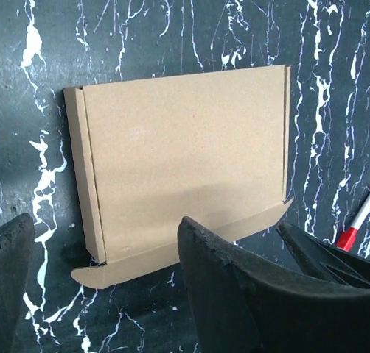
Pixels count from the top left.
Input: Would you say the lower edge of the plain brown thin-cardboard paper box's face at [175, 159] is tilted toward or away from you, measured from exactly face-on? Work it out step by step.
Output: Normal (right, down, forward): [0.61, 0.20, -0.77]
Result: away from me
